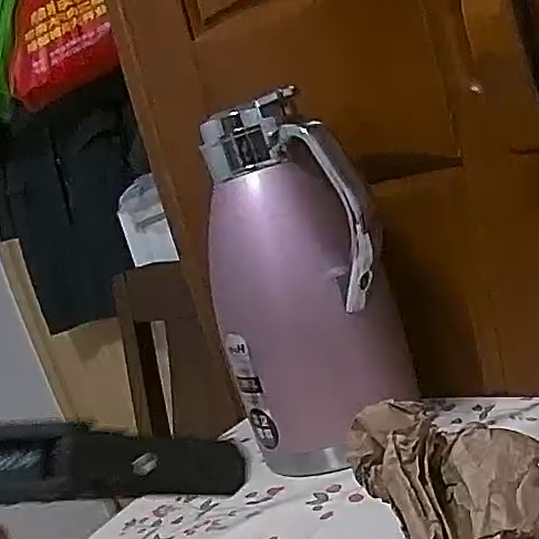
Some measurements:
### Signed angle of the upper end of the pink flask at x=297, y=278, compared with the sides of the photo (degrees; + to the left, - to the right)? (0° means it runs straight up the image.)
8

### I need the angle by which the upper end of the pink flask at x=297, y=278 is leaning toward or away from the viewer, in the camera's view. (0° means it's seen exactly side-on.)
3° away

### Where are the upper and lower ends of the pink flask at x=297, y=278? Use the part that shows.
x=271, y=90 and x=328, y=471

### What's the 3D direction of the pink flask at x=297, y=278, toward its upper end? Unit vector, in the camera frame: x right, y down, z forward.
(-0.17, -0.98, 0.06)

